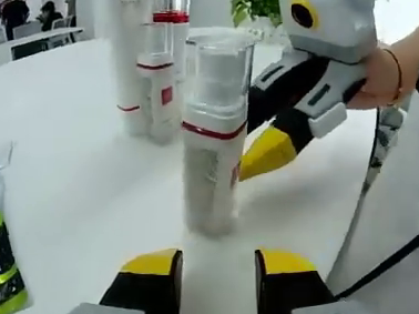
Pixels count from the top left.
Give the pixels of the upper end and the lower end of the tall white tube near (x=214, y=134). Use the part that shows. (x=224, y=34) and (x=205, y=234)
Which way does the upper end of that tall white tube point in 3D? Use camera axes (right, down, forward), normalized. x=0.07, y=-0.84, z=-0.54
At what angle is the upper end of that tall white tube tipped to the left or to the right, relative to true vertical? 0 deg
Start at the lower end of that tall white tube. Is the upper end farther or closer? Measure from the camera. closer
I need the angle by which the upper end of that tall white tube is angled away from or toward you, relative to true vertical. away by 3 deg
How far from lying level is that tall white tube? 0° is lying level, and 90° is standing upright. 87 deg
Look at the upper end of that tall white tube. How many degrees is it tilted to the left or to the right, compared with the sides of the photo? right by 6 deg
